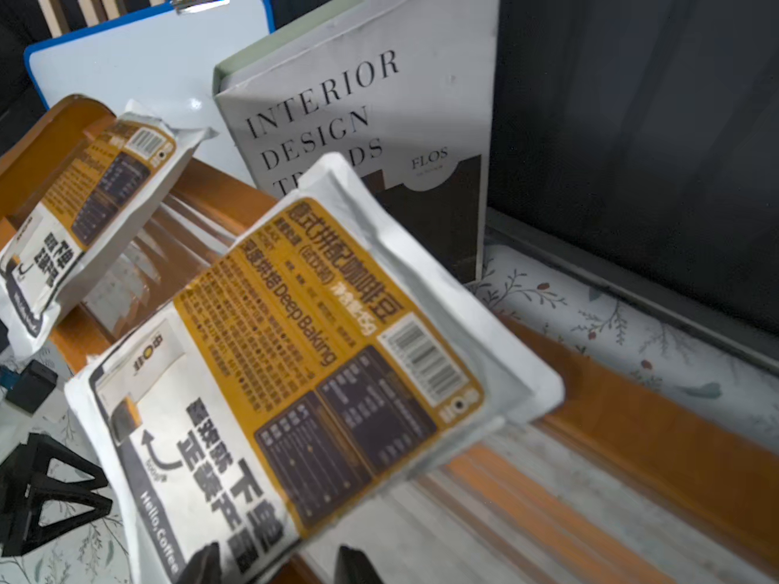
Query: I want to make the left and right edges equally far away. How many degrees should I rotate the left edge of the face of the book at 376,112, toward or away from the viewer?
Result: turn it 14 degrees away from the viewer
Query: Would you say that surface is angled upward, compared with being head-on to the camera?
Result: no
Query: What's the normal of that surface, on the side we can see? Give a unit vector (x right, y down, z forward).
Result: [0.21, 0.76, -0.62]
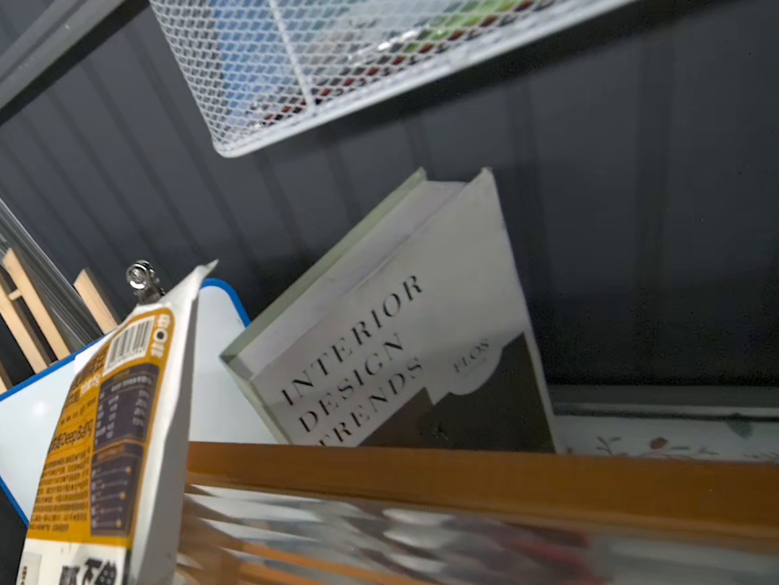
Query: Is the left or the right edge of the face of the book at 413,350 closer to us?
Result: left
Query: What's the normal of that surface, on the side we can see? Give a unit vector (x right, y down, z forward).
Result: [0.66, 0.26, -0.70]
